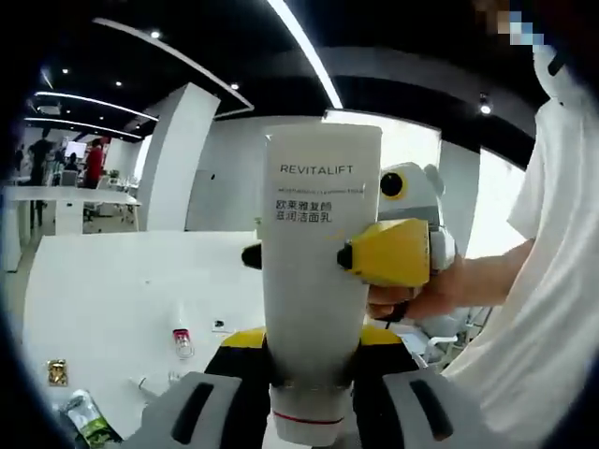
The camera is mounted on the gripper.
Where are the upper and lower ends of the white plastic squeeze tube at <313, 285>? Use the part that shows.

<320, 121> and <302, 444>

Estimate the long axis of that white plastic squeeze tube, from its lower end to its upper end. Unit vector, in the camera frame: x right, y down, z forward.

(0.04, -1.00, -0.07)

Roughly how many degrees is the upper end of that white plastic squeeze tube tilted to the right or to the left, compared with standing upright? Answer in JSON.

{"direction": "left", "degrees": 12}

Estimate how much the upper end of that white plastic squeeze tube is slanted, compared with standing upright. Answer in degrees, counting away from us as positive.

-3

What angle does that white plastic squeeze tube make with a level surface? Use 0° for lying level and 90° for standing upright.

78 degrees

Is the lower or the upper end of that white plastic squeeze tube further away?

lower

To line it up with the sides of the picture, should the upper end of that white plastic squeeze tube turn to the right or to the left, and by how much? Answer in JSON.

{"turn": "left", "degrees": 3}

